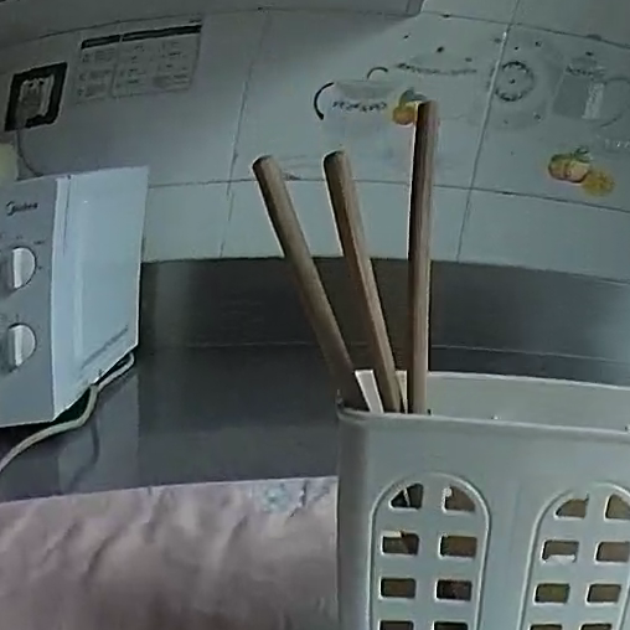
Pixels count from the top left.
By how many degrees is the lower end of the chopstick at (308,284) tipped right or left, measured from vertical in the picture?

21° right

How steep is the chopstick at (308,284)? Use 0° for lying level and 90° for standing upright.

64°

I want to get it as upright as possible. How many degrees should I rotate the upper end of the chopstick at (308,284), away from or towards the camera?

turn it 7° away from the camera

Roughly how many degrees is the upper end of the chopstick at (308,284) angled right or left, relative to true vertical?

25° left

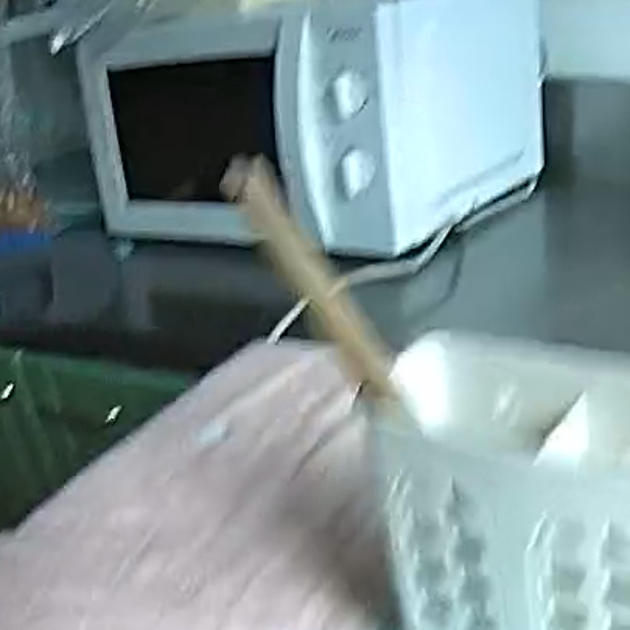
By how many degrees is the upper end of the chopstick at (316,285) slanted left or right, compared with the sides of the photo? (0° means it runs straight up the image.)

35° left

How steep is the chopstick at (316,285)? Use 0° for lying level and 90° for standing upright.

60°

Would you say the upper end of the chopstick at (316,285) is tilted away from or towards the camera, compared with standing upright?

away from the camera

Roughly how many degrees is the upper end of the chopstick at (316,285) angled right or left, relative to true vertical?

26° left

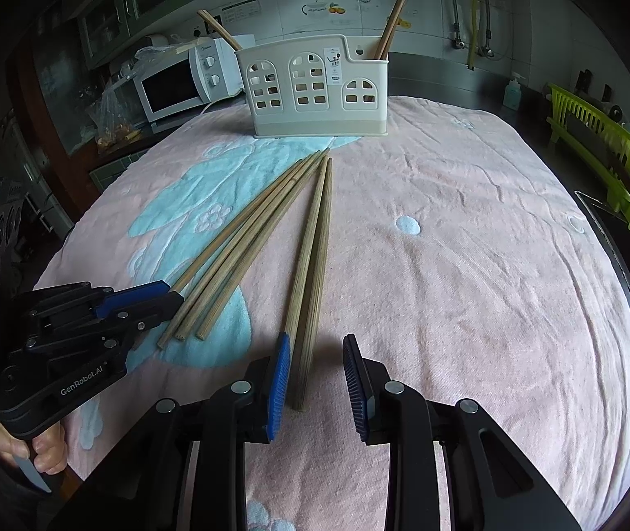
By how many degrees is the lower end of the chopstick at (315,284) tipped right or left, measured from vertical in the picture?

8° left

